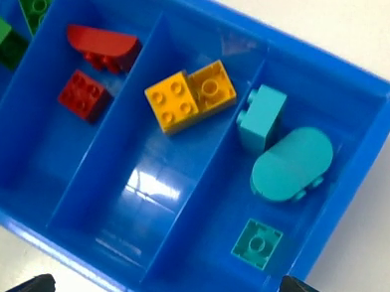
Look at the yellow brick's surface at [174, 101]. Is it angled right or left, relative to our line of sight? Left
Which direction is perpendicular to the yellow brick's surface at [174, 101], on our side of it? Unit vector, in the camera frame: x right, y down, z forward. [-0.17, 0.20, -0.96]
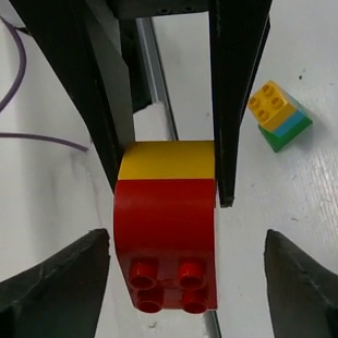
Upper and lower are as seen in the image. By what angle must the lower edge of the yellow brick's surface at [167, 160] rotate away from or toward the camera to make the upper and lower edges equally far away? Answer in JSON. {"turn": "away", "degrees": 46}
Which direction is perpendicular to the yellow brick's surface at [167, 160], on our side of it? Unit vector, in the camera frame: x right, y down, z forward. [-0.12, -0.70, -0.71]
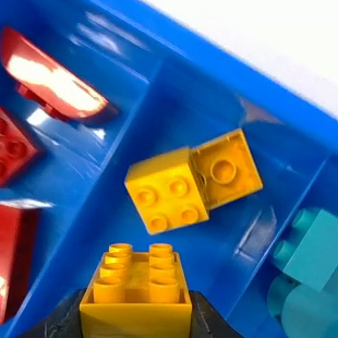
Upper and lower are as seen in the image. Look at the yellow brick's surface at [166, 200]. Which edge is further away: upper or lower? Lower
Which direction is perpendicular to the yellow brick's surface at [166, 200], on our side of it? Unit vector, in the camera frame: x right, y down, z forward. [-0.08, 0.42, -0.90]
